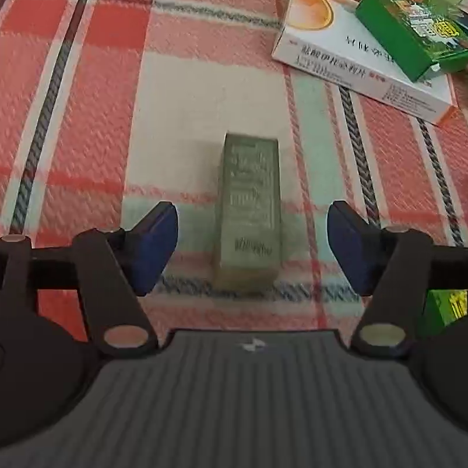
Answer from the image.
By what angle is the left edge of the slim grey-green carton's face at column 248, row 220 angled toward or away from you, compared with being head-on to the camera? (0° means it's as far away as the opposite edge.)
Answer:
toward by 9 degrees
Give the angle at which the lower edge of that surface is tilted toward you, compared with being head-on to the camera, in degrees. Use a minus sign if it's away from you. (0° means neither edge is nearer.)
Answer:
25
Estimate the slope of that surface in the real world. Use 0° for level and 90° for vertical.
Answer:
6 degrees
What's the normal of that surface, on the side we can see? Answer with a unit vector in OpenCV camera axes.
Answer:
(0.12, -0.38, -0.92)
